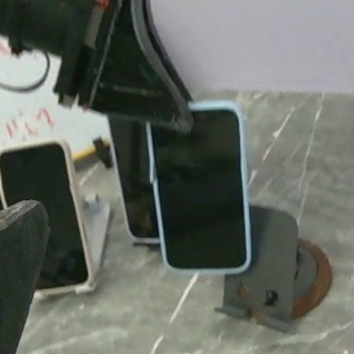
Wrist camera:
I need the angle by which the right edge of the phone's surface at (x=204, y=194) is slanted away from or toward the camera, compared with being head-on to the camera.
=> 6 degrees toward
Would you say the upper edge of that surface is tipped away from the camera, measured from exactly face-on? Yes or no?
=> no
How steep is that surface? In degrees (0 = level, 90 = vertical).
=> 71 degrees
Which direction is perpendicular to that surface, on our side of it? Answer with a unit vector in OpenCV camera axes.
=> (-0.14, 0.37, -0.92)
